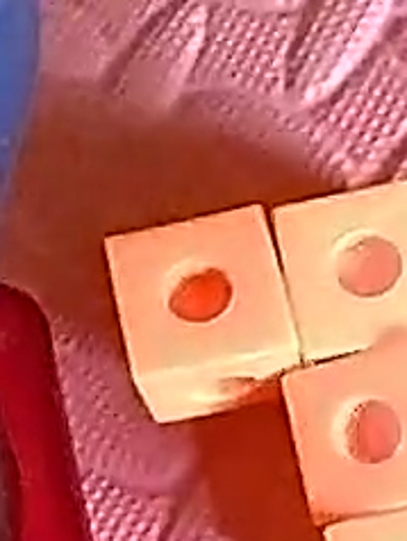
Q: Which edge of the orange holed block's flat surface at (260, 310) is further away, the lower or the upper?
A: upper
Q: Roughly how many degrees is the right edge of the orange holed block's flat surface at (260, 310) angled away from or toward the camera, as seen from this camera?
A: toward by 6°
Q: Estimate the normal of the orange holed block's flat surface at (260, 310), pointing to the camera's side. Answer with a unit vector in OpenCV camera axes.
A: [-0.13, -0.27, -0.95]
